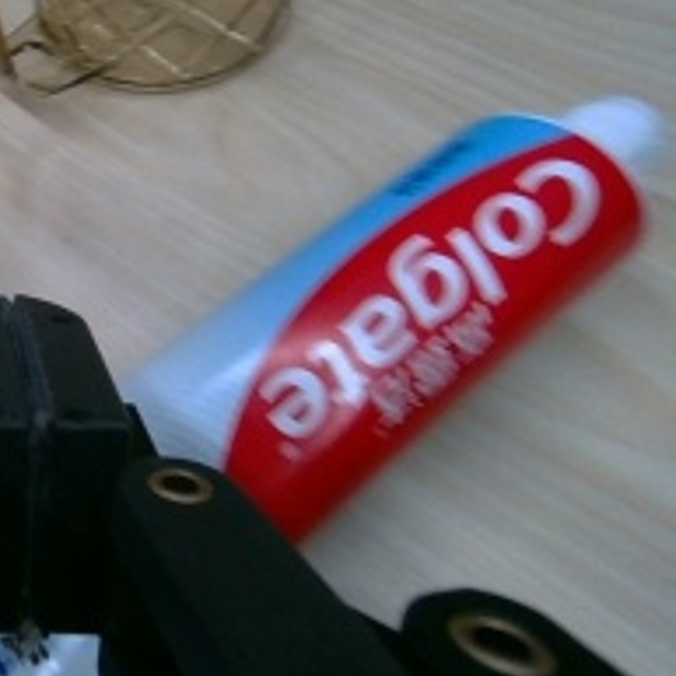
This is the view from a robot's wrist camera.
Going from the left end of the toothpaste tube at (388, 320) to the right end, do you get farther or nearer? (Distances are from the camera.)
farther
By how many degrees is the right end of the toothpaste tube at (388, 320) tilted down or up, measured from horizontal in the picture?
39° up
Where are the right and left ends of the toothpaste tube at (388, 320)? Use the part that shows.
(651, 110) and (187, 483)
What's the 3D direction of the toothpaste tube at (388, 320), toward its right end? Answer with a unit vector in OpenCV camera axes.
[0.66, -0.60, 0.46]
